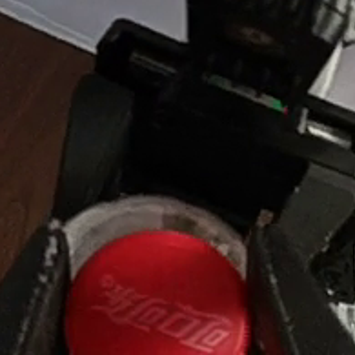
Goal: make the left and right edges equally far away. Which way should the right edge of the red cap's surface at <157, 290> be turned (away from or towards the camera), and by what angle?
0°
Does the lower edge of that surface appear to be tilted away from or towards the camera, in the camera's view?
towards
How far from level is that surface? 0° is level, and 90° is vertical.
24°
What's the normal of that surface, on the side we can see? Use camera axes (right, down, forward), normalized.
[0.02, -0.41, -0.91]
